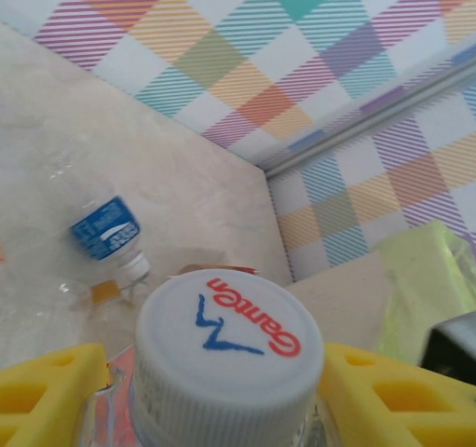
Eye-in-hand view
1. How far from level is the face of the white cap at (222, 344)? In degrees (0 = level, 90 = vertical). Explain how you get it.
Normal (right, down, forward): (0.14, -0.87, -0.48)
Up: (0.80, -0.37, -0.47)
Result: 49 degrees
